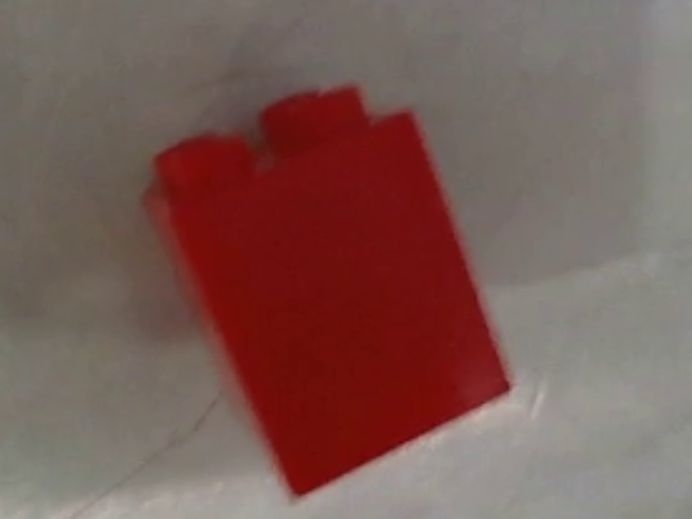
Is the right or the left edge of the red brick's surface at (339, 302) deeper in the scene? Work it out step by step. Normal (right, down, forward): (0.27, 0.09, -0.96)
Result: Right.
